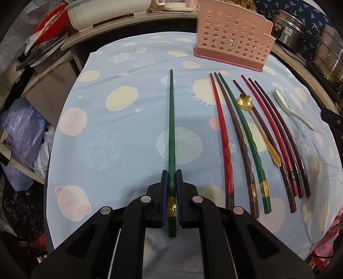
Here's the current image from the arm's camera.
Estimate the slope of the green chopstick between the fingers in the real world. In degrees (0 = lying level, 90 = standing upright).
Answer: 1°.
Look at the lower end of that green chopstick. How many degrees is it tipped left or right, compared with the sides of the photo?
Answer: 0°.
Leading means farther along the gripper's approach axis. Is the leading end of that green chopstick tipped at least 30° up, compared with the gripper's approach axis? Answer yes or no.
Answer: Yes.
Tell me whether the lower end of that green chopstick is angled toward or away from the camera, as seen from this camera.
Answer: Toward.
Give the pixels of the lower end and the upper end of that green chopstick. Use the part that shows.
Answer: (x=172, y=237) and (x=171, y=69)
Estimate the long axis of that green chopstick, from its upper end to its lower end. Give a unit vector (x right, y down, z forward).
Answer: [0.00, 0.86, -0.50]
